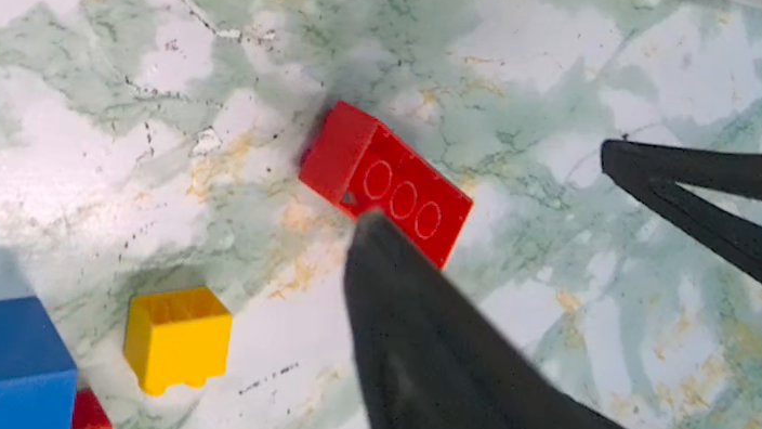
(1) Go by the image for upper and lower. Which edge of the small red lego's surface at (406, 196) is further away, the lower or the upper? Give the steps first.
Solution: Normal (right, down, forward): (0.69, 0.38, -0.62)
Result: The lower edge.
